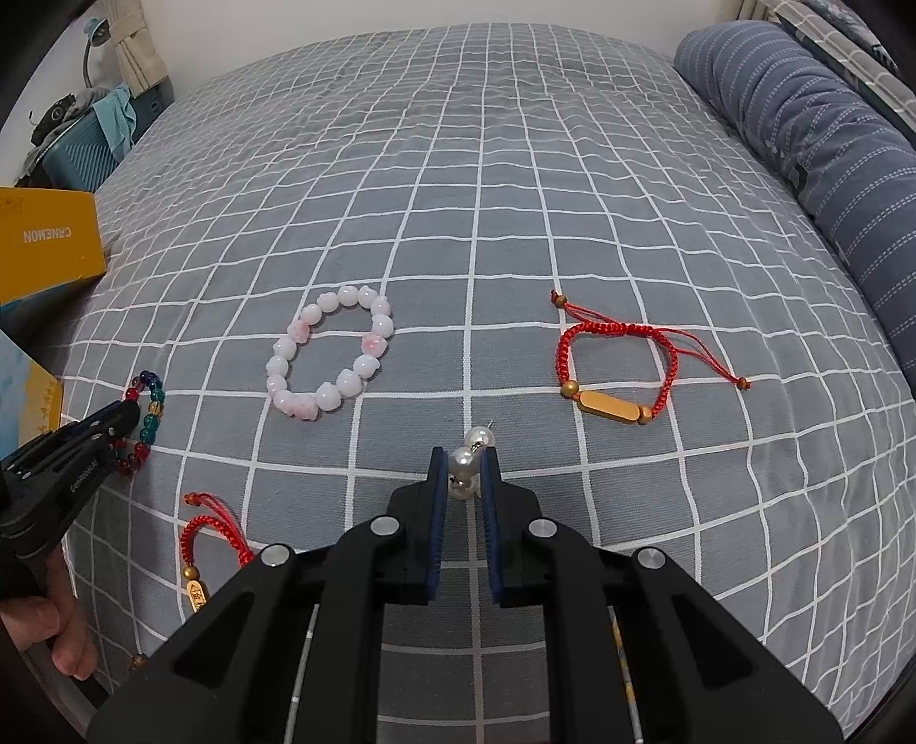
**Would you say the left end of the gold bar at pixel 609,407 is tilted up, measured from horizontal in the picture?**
yes

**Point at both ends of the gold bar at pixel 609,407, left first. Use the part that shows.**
578,397 and 640,416

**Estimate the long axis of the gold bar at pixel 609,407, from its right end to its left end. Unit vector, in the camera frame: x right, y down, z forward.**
(-0.94, -0.28, 0.18)

